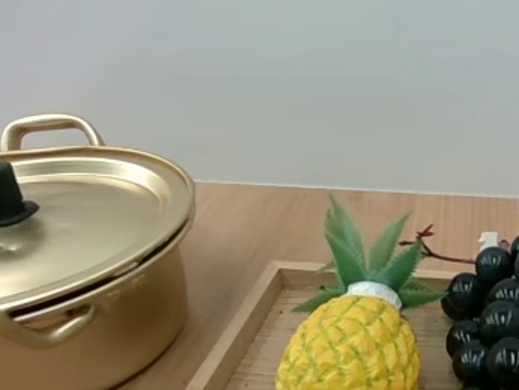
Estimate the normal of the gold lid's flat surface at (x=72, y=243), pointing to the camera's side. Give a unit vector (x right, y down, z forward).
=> [-0.02, -0.89, -0.45]
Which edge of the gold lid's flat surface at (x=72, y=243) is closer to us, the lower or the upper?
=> lower
